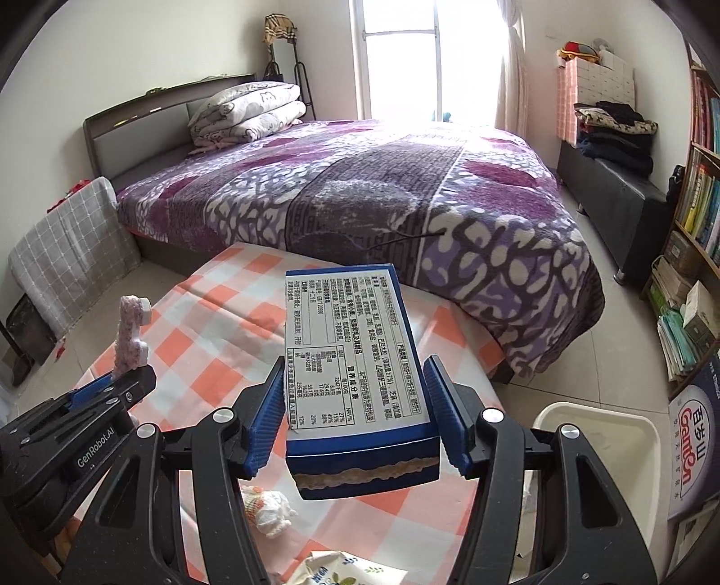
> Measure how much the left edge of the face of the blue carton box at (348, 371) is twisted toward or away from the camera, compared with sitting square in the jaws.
4° toward
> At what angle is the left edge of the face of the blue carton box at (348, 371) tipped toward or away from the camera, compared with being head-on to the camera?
2° toward
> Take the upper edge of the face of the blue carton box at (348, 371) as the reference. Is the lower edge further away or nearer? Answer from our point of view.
nearer
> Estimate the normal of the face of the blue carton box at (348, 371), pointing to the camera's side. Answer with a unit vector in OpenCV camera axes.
(0.07, -0.59, -0.80)
